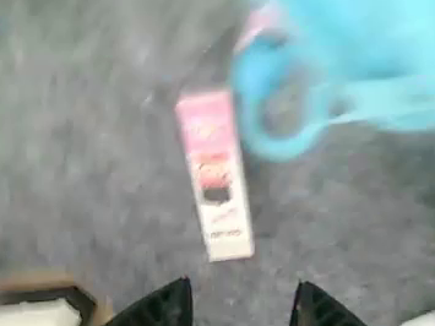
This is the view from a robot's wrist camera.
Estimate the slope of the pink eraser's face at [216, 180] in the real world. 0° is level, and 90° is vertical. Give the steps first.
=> Normal (right, down, forward): x=-0.10, y=0.39, z=-0.92
Up: x=-0.08, y=0.38, z=-0.92
Result: 1 degree
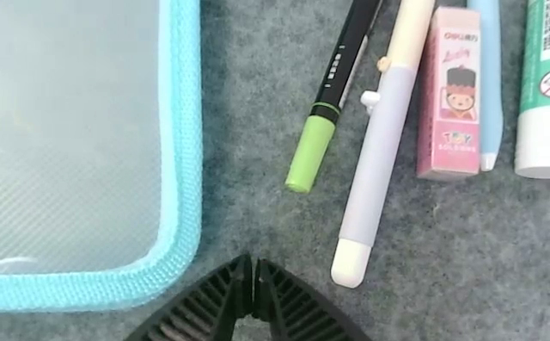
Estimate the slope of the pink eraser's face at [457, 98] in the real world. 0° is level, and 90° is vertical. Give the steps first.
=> Normal (right, down, forward): x=-0.02, y=-0.22, z=-0.98
Up: x=0.06, y=-0.20, z=-0.98
Result: 5 degrees
